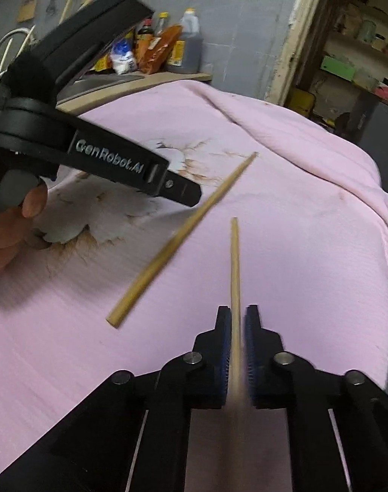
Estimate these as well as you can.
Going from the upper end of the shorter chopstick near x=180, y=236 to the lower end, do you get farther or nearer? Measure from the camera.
Nearer
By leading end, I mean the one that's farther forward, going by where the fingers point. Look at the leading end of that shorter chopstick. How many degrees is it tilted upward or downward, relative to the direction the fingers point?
Up by 31°
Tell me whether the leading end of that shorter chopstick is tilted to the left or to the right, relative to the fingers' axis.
Right
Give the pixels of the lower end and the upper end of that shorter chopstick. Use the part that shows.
x=111, y=324 and x=256, y=153
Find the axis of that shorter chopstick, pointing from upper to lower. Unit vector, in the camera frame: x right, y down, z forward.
(-0.50, 0.65, -0.58)
